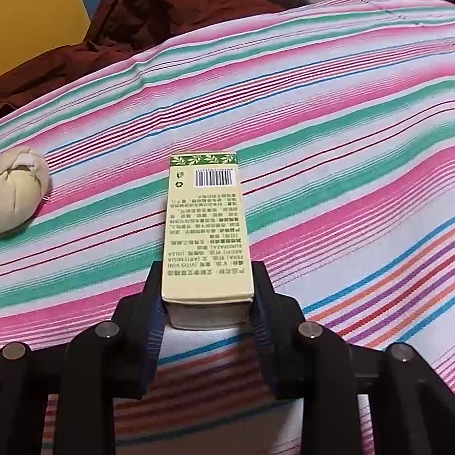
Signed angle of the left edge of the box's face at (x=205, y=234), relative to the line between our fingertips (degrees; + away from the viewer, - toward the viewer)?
2

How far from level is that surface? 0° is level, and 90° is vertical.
10 deg.

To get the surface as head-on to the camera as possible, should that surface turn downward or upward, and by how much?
Turn it 35 deg downward.

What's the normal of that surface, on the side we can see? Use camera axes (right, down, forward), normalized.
[0.01, -0.59, -0.81]

